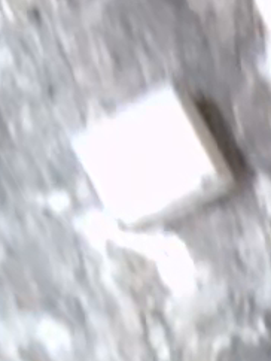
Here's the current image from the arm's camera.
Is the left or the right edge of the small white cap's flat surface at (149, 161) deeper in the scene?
left
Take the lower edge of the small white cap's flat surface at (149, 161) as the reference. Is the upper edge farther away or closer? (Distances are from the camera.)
farther away
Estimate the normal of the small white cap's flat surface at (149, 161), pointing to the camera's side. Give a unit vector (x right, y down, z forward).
(-0.43, -0.11, -0.90)
